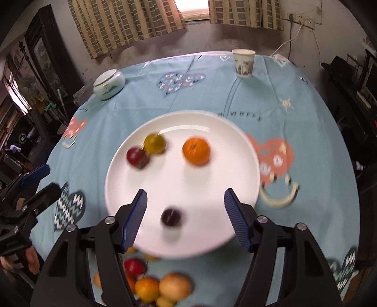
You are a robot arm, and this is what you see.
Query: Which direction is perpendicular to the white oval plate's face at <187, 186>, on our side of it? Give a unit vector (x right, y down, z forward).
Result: x=-0.19, y=-0.52, z=-0.83
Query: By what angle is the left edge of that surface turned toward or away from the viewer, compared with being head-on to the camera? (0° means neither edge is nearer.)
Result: 12° away from the viewer
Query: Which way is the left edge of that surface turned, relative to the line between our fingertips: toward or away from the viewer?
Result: away from the viewer
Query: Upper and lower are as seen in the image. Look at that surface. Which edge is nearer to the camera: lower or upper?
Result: the lower edge
